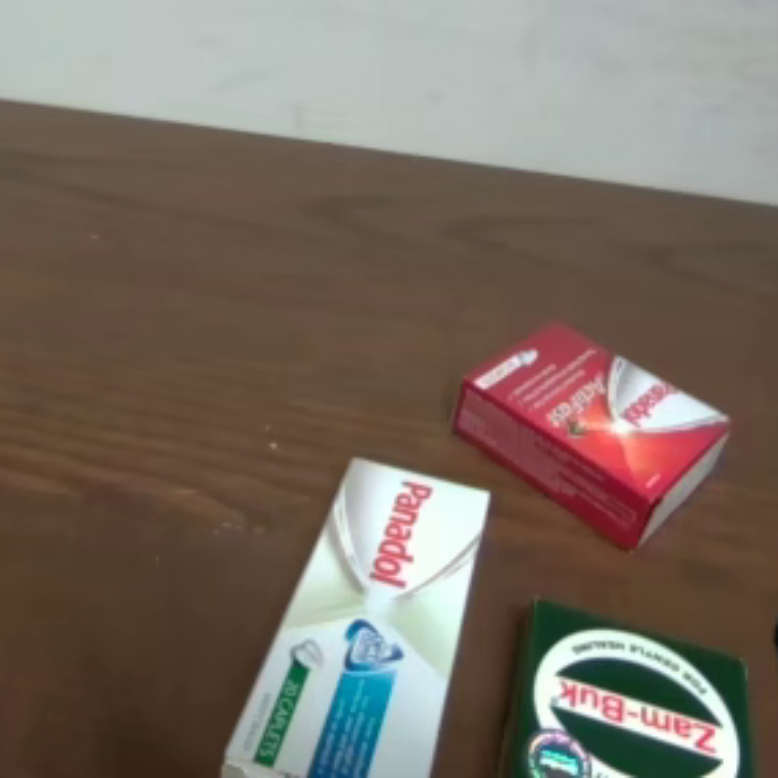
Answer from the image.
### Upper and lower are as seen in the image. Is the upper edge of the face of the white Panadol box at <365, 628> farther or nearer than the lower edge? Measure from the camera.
farther

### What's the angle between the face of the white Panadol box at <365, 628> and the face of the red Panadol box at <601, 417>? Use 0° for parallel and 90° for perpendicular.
2°

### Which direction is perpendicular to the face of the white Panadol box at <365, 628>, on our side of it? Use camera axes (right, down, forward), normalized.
x=0.13, y=-0.78, z=-0.61

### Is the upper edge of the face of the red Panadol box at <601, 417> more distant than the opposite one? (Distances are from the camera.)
yes

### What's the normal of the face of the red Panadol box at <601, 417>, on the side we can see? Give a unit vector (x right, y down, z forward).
x=0.13, y=-0.76, z=-0.64

